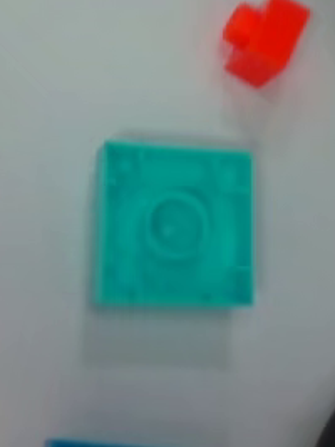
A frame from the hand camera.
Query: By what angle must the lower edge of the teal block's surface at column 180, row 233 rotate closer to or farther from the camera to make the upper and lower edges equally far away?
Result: turn it 4 deg farther from the camera
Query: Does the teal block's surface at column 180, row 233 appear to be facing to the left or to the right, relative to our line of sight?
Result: to the right
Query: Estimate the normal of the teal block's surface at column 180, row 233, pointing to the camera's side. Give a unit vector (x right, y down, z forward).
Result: [0.25, -0.08, -0.96]
